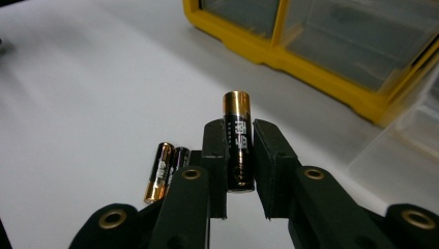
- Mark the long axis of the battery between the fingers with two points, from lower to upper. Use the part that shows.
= (x=242, y=191) and (x=236, y=91)
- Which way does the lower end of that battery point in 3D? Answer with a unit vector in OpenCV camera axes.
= (0.02, 0.92, -0.39)
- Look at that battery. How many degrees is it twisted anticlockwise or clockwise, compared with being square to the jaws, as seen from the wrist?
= 2° anticlockwise
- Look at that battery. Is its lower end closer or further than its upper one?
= closer
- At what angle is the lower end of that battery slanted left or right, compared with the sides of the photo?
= 4° right
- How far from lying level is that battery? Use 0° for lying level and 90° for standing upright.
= 13°
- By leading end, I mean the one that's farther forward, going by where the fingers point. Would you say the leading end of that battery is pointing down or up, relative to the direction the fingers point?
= up
